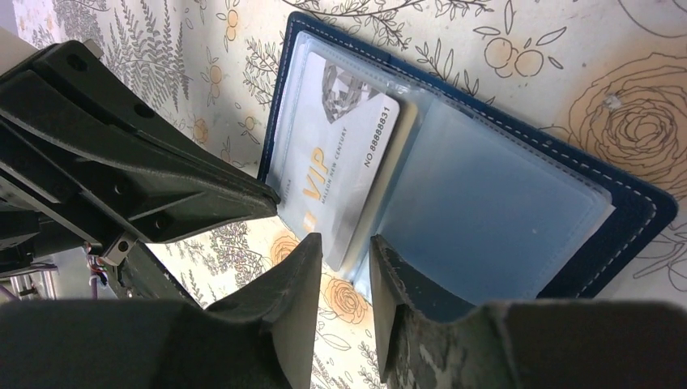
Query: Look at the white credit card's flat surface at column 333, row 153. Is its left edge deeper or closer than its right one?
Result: Deeper
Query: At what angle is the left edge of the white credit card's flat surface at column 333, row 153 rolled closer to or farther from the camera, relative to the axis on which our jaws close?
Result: 41° farther from the camera
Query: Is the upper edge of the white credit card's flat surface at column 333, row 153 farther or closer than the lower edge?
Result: Closer
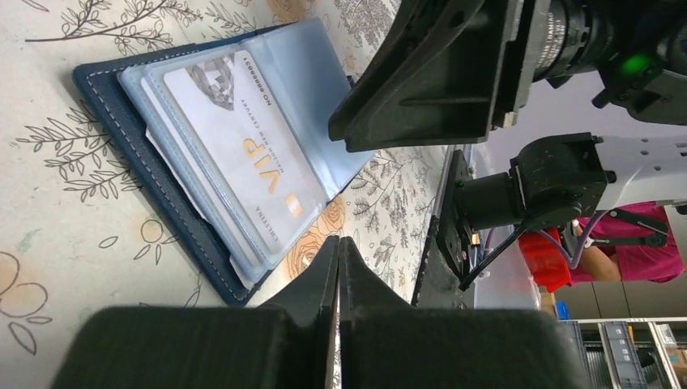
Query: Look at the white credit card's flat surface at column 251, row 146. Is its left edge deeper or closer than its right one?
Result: Closer
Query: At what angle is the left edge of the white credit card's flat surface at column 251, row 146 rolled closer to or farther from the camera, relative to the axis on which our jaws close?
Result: 54° closer to the camera
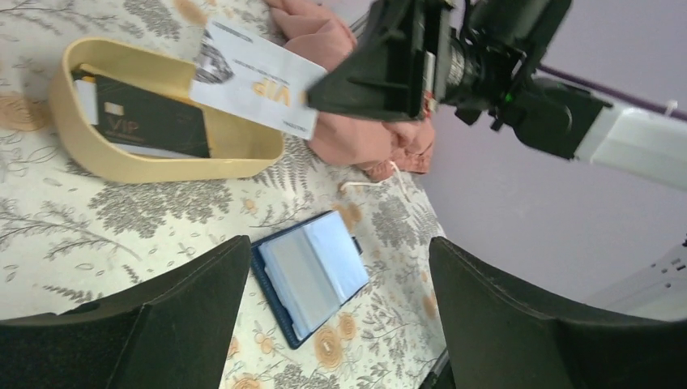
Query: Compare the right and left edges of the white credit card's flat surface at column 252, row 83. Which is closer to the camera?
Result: The left edge
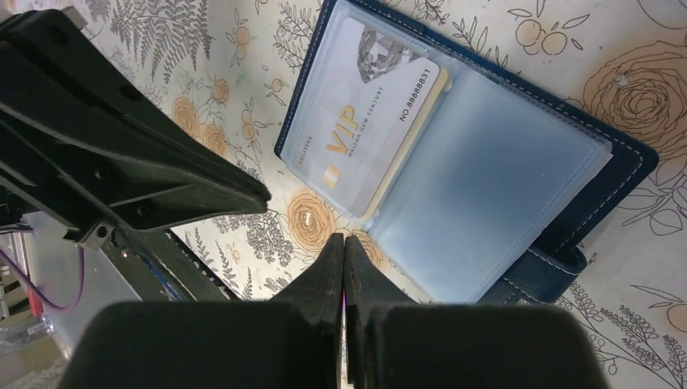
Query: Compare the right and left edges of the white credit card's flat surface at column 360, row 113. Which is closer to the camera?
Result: The right edge
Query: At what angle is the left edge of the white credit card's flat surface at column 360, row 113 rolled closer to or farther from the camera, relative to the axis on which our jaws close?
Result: 33° farther from the camera
